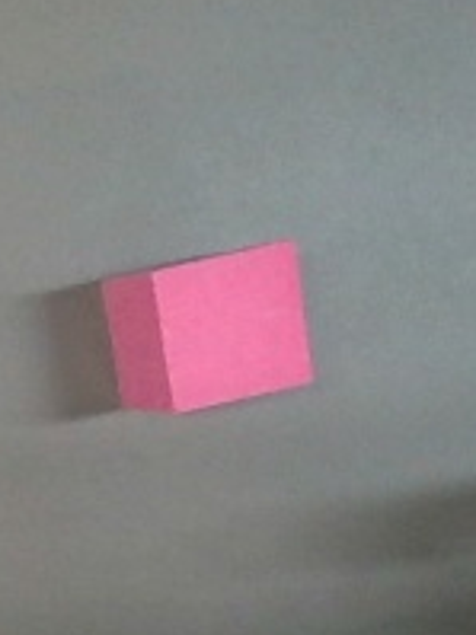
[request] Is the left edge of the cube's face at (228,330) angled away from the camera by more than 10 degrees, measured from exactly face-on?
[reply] No.
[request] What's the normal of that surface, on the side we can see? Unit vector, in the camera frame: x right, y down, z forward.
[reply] x=0.38, y=-0.01, z=-0.92
